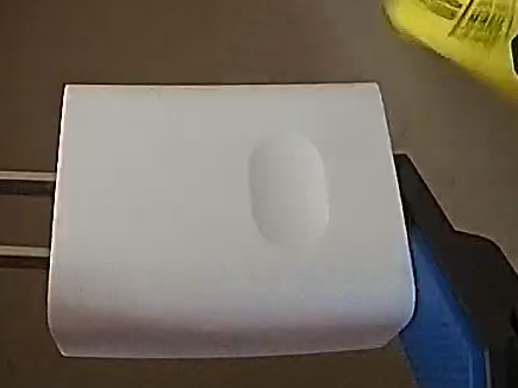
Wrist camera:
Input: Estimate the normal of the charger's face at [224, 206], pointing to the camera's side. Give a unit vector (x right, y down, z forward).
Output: x=0.12, y=-0.39, z=-0.91
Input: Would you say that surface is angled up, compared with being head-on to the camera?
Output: yes
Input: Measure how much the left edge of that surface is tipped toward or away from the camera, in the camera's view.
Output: toward by 5 degrees
